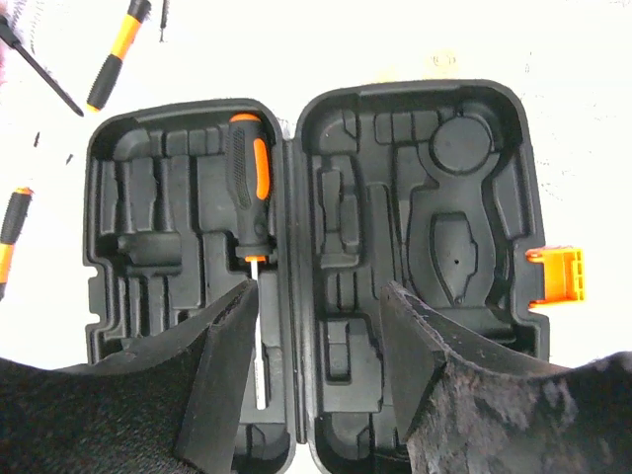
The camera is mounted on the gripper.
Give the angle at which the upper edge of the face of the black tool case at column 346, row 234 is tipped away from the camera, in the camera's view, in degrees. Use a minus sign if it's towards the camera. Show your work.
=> Normal (right, down, forward): [-0.12, -0.05, -0.99]
Result: 3
